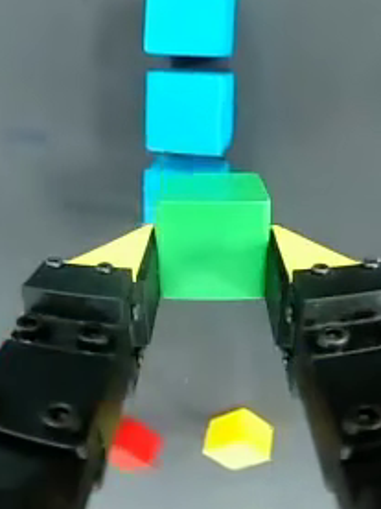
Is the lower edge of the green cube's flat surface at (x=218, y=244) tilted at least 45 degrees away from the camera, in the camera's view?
no

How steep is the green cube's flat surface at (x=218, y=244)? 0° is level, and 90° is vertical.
10 degrees

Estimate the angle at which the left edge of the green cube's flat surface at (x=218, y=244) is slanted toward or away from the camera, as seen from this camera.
0 degrees

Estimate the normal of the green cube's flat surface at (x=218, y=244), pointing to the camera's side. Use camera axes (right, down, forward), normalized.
[-0.07, 0.40, -0.91]

